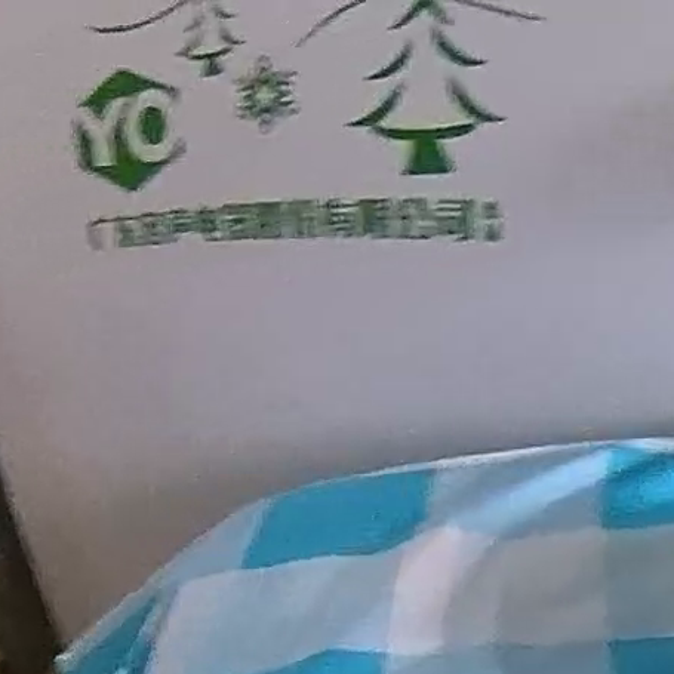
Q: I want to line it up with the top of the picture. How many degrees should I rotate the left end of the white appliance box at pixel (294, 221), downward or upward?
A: Turn it up by 2°
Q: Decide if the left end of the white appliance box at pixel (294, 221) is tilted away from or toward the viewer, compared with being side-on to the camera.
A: Away
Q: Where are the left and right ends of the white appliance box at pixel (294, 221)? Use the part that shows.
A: (85, 238) and (505, 224)
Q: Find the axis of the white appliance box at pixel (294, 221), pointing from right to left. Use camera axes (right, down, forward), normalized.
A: [-0.79, -0.10, 0.60]
